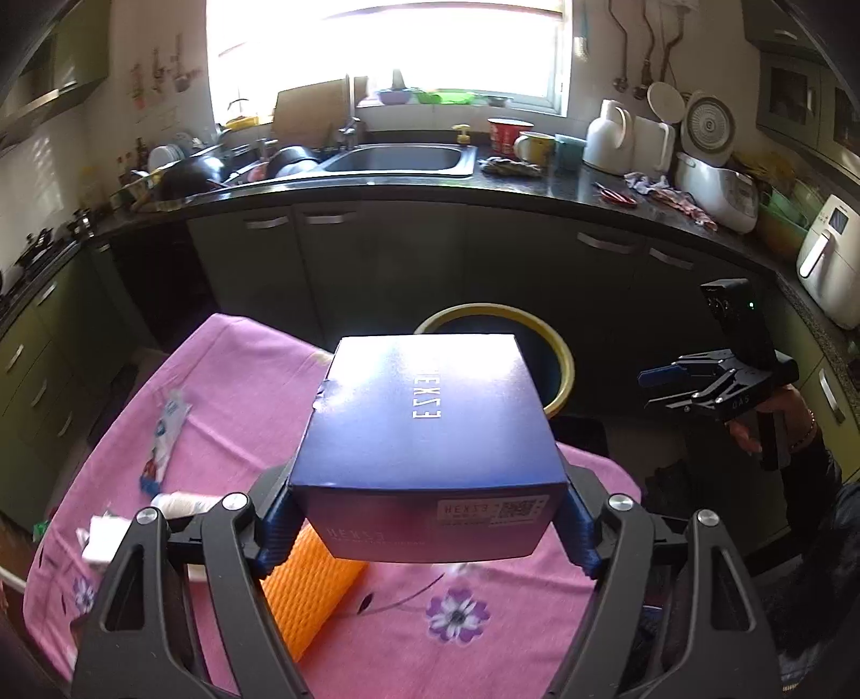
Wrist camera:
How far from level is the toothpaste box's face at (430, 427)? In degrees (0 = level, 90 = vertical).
12 degrees
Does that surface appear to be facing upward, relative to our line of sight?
Yes
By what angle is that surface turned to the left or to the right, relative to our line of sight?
0 degrees
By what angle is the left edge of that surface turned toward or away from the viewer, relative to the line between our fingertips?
Away from the viewer by 1 degree
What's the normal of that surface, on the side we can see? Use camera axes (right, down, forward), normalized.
[-0.01, -0.83, -0.56]
